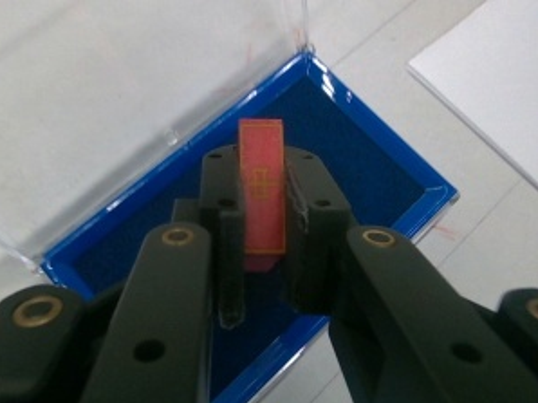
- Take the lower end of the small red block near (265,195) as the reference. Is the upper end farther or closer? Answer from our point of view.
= farther
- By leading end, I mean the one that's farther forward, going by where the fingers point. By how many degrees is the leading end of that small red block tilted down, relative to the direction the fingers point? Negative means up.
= -64
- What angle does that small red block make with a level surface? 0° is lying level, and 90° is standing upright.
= 6 degrees
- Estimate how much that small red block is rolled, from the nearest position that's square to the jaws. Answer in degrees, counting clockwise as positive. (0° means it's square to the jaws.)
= -2
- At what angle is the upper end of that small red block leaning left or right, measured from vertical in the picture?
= 2 degrees left
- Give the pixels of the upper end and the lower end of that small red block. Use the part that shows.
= (262,118) and (268,271)
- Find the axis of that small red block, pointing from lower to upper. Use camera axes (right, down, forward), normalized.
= [-0.04, -0.98, 0.19]
